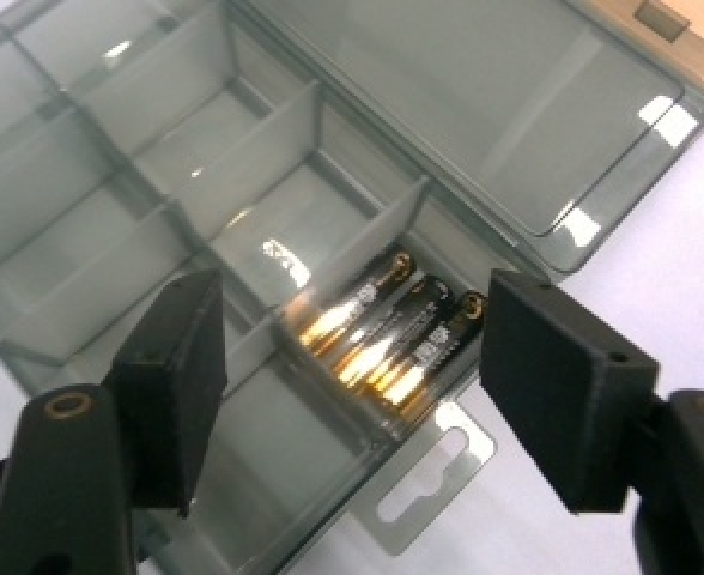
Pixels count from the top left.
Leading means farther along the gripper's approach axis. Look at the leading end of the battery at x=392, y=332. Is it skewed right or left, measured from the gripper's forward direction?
Right.

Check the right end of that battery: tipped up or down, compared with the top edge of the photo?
Up.

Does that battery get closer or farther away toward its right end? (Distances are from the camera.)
Farther away.

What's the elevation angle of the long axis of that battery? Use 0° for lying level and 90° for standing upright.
2 deg.

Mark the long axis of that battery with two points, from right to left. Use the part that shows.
x=447, y=287 and x=337, y=377

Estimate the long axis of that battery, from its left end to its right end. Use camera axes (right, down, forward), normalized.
(0.77, -0.61, 0.20)

